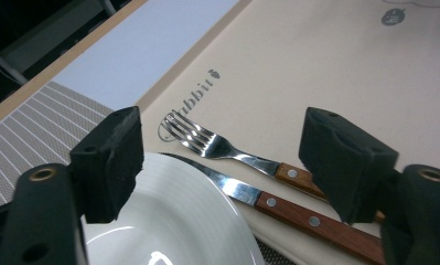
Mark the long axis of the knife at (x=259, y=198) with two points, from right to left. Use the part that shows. (x=385, y=260) and (x=164, y=150)
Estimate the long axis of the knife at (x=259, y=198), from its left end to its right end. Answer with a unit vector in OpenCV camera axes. x=0.79, y=0.28, z=-0.54
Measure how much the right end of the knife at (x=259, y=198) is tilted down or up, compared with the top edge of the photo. down by 26°
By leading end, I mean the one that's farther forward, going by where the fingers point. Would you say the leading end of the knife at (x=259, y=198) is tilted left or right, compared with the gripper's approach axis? left
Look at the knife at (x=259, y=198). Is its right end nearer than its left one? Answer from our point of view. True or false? true
